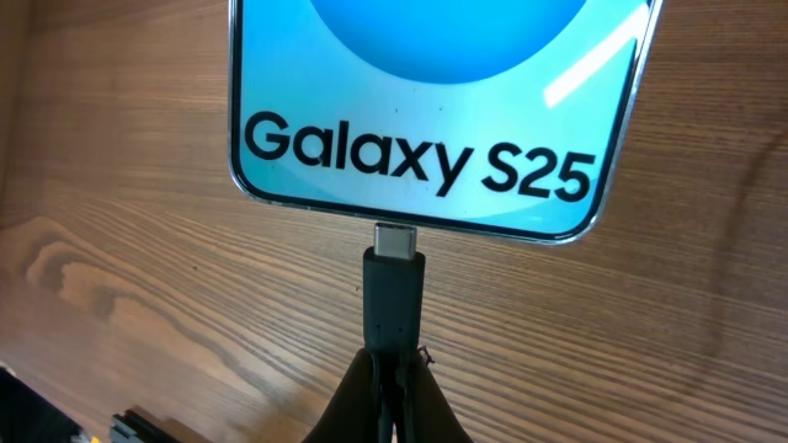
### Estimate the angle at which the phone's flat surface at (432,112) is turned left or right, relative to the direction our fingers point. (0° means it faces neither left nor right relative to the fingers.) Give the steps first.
Normal (right, down, forward): x=-0.08, y=0.26, z=-0.96
Fingers: x=0.00, y=-0.42, z=0.91
Result: 5° left.

